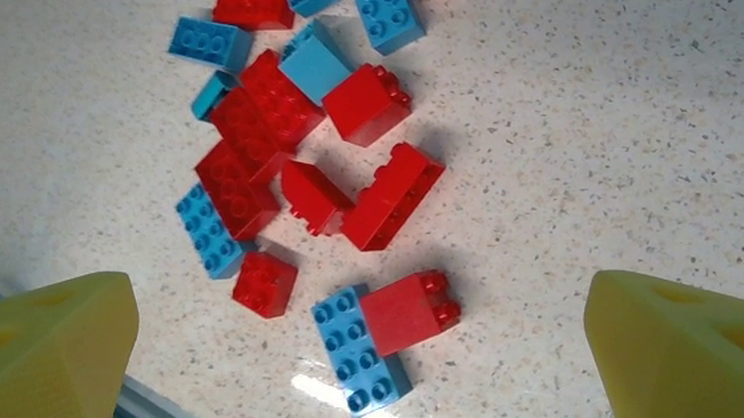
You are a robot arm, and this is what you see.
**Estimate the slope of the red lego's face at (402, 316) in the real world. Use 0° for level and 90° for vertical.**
1 deg

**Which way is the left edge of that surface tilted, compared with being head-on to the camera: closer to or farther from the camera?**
farther from the camera

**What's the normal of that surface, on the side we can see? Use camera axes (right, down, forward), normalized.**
x=-0.42, y=-0.02, z=-0.91

